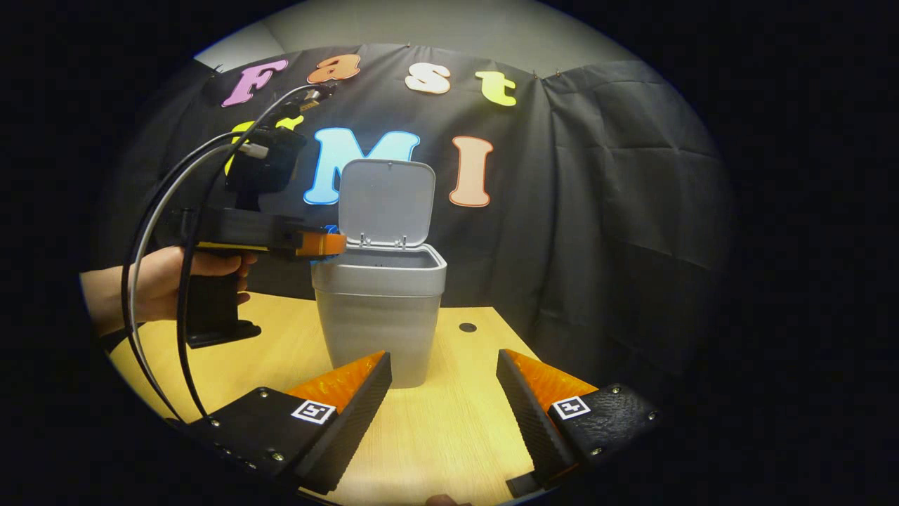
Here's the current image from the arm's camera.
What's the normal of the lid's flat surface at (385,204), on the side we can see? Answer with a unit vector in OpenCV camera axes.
(0.28, 0.29, -0.91)
